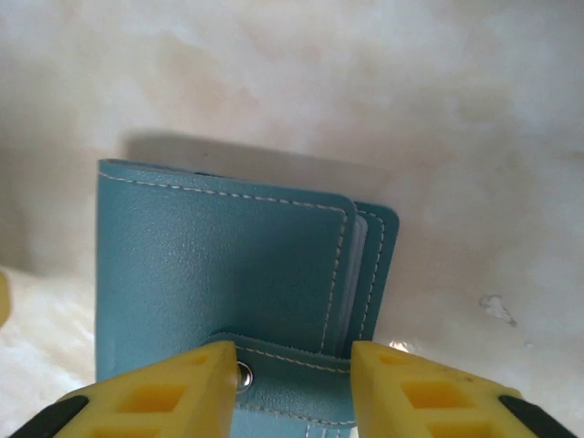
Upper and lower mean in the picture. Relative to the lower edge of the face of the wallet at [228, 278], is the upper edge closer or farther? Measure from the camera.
Closer.

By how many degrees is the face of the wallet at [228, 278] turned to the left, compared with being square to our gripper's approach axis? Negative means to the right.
9

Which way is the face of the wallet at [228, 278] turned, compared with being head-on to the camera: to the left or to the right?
Left.

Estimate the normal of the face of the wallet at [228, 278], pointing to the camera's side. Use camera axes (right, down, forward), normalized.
[-0.15, 0.17, -0.97]

